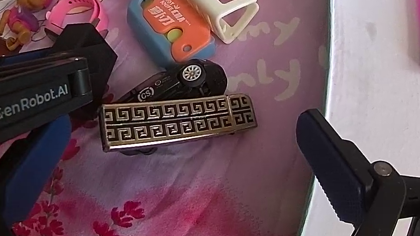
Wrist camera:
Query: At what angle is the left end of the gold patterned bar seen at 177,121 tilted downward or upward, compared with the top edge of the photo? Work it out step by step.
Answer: Ends: left 100,130; right 254,107
Result: Down by 9 degrees
